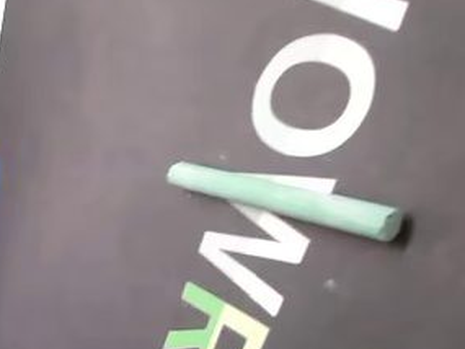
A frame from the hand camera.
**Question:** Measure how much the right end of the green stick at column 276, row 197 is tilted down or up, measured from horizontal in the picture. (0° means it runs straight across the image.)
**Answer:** 14° down

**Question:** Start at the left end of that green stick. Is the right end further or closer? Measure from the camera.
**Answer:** closer

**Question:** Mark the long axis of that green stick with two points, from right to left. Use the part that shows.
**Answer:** column 399, row 229 and column 169, row 171

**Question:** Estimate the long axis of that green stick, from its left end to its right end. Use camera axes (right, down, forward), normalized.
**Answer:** (0.78, 0.23, -0.58)

